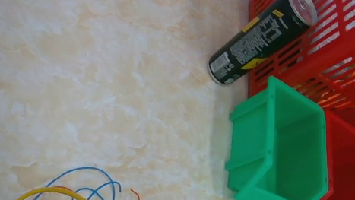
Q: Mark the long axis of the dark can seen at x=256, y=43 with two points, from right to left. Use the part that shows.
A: x=313, y=3 and x=210, y=75
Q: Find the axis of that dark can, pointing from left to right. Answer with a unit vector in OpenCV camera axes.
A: [0.63, -0.42, -0.66]
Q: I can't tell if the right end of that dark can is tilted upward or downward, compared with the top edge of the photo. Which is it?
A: Up.
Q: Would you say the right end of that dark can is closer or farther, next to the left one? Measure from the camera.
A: Closer.
